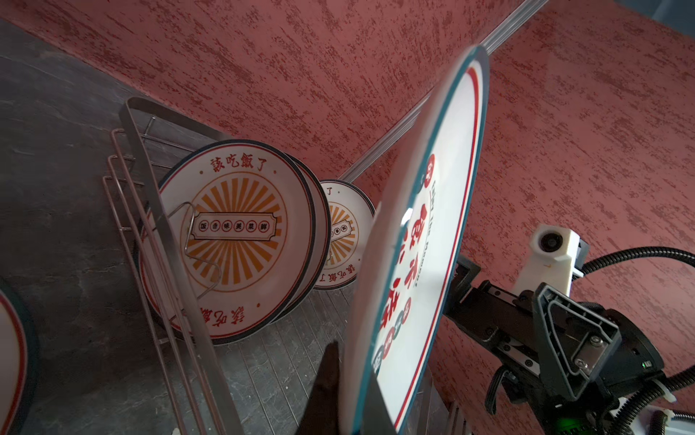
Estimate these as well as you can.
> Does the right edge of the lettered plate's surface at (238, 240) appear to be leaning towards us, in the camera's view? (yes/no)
yes
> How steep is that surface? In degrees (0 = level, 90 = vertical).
68 deg
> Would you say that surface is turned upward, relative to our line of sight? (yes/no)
yes
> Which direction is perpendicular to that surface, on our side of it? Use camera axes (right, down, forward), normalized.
[-0.08, -0.27, -0.96]
